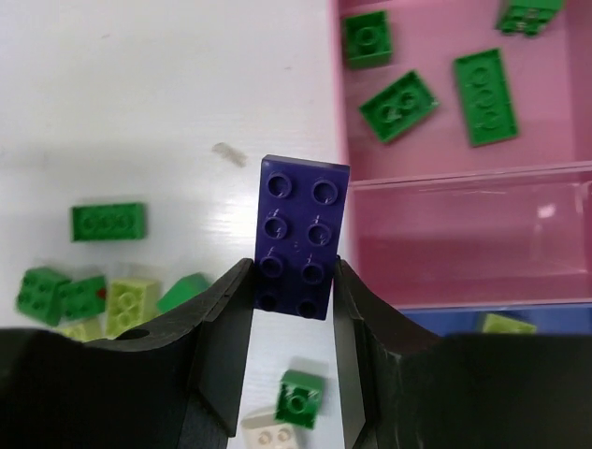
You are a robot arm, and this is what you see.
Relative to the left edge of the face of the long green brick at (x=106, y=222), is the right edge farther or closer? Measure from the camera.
closer
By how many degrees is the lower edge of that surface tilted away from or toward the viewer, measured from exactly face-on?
away from the viewer by 1 deg
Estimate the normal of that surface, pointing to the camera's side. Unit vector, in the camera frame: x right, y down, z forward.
(-0.15, 0.02, -0.99)
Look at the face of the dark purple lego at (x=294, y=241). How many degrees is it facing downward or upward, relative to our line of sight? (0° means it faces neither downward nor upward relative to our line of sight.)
downward by 22 deg
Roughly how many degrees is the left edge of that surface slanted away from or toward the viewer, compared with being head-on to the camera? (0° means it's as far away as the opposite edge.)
away from the viewer by 9 deg
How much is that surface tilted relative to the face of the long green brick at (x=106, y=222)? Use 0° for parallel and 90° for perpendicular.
18 deg
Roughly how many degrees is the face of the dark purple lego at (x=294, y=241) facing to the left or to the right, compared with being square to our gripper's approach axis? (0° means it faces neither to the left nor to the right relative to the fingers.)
to the left by 7 deg
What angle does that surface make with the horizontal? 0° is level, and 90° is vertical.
19 deg
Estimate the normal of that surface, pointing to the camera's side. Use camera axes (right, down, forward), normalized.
(-0.15, 0.33, -0.93)
